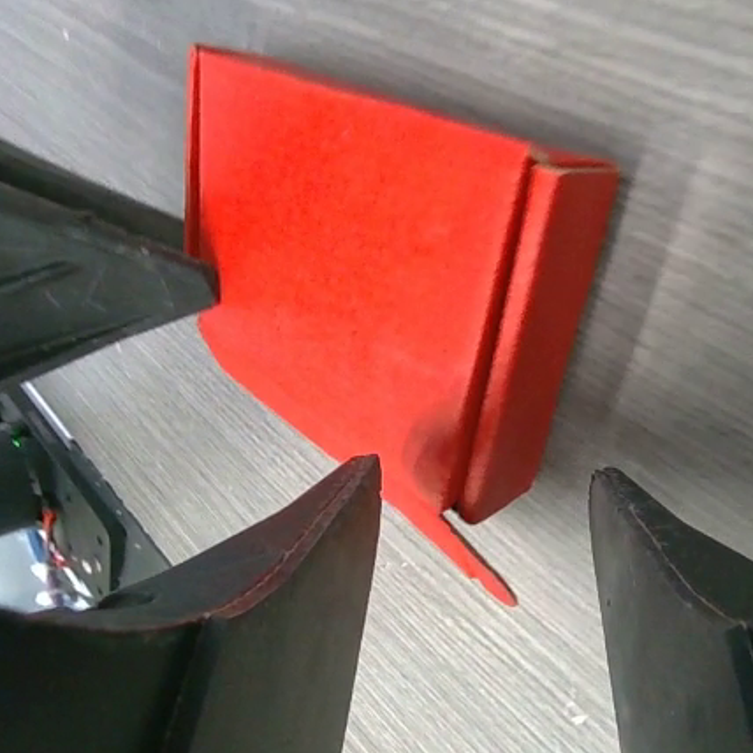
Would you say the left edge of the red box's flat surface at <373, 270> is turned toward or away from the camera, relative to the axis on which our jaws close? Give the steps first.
Normal (right, down, forward): x=-0.77, y=0.17, z=-0.61
Line between the fingertips: x=0.99, y=0.01, z=-0.17
Result: away

